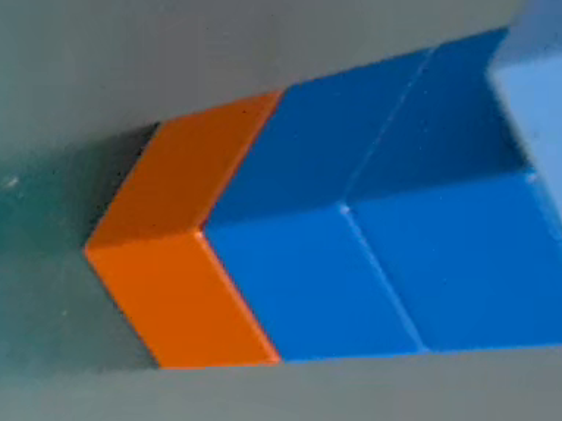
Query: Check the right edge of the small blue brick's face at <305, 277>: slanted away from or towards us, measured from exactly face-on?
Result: towards
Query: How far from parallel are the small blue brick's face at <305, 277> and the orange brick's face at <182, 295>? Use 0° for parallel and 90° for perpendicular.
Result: 3°
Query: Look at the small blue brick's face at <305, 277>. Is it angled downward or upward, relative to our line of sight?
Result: down
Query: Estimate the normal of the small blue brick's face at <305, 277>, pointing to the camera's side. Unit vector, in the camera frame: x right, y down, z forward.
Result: (-0.40, 0.59, -0.70)
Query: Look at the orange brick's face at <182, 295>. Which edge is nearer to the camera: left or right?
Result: right
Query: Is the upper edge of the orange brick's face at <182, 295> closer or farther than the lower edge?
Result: closer
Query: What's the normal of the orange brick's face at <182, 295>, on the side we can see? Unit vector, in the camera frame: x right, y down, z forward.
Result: (-0.39, 0.64, -0.66)
